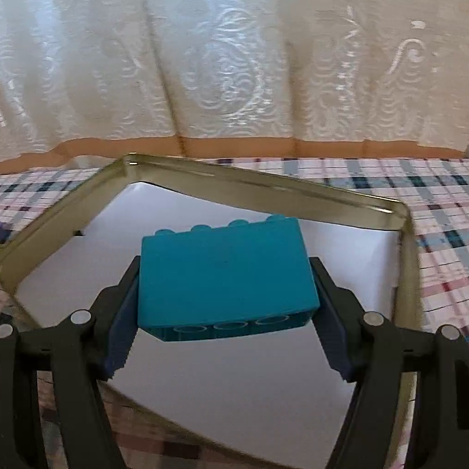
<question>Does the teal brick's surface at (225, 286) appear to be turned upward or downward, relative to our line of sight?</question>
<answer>Upward</answer>
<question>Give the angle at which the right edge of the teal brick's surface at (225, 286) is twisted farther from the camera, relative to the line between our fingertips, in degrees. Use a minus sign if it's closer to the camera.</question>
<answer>-4</answer>
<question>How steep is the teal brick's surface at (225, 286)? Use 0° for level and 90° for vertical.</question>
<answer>15 deg</answer>
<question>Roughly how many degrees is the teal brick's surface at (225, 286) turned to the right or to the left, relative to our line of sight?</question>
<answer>4 deg to the left</answer>
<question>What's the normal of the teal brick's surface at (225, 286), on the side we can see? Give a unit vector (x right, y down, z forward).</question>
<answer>(-0.04, -0.50, -0.86)</answer>
